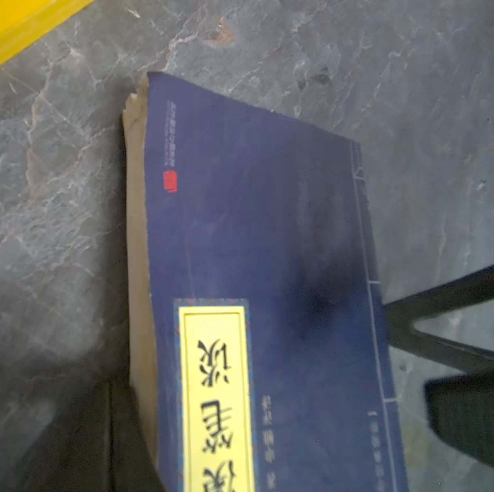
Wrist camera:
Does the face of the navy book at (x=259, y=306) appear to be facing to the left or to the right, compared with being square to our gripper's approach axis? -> Right
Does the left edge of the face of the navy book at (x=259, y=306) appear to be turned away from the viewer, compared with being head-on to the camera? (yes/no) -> No
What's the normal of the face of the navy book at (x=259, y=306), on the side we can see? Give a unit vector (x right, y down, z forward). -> x=0.74, y=-0.14, z=-0.66
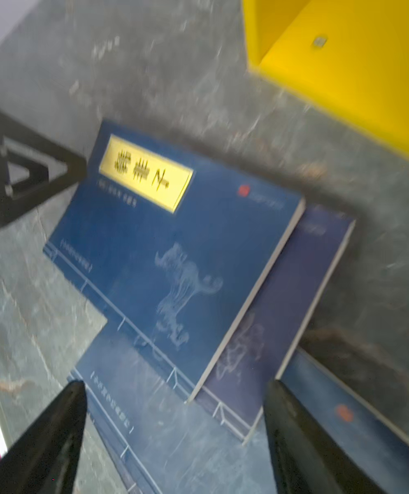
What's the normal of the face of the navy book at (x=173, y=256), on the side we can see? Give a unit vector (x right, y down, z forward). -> x=-0.35, y=-0.27, z=-0.89
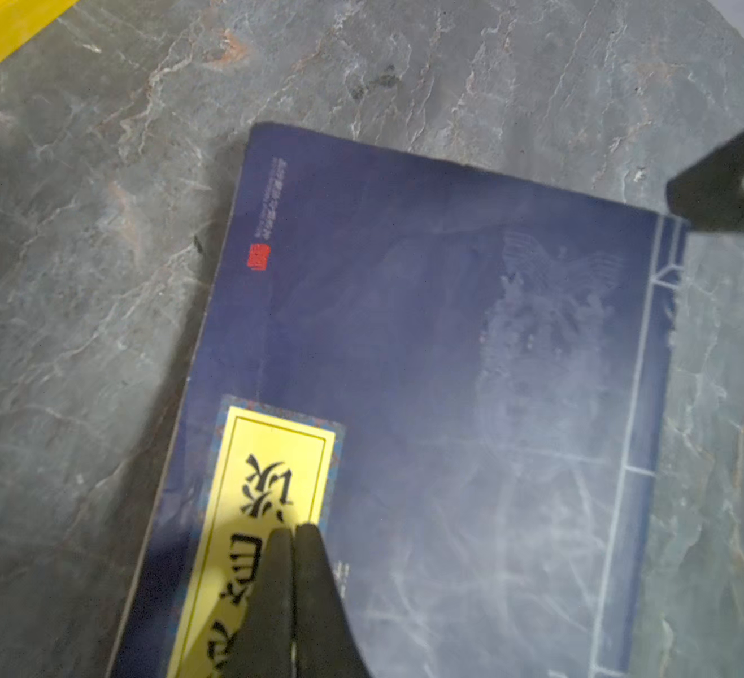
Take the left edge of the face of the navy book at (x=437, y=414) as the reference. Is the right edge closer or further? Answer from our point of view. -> Further
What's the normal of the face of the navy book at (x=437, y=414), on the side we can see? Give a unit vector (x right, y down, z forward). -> x=0.25, y=-0.15, z=-0.95
